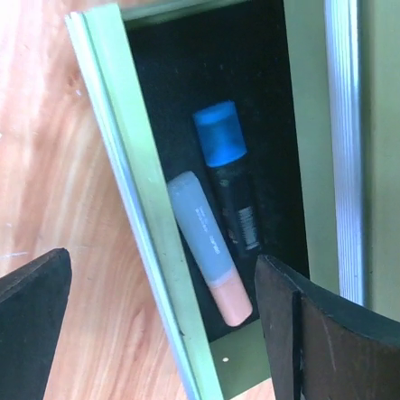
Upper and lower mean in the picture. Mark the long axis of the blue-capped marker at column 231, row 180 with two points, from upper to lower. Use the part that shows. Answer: column 212, row 105 and column 249, row 254
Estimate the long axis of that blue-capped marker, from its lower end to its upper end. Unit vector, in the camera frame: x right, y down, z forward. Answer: x=-0.25, y=-0.85, z=-0.46
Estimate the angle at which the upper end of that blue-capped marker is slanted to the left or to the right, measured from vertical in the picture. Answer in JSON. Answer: {"direction": "left", "degrees": 14}
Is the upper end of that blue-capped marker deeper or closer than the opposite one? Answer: closer
